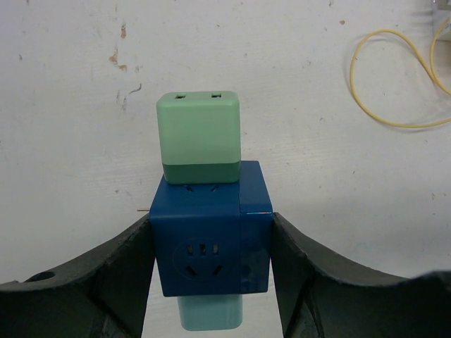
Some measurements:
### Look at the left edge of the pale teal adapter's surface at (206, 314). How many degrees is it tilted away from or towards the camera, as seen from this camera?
towards by 3 deg

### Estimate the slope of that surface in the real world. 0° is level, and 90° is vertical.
27 deg

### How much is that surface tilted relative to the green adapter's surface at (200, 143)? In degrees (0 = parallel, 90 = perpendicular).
3 deg

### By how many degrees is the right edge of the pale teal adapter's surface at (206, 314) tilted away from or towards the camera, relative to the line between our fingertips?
away by 5 deg

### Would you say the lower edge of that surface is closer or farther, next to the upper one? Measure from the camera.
farther

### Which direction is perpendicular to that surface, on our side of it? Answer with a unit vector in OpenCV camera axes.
x=0.08, y=0.35, z=-0.93

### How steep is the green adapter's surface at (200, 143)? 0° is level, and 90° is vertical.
30 deg

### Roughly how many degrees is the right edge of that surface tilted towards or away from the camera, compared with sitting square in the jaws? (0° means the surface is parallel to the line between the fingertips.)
away by 3 deg

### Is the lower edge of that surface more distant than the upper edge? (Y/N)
Y

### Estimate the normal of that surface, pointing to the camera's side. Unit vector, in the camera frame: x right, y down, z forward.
x=0.05, y=0.39, z=-0.92

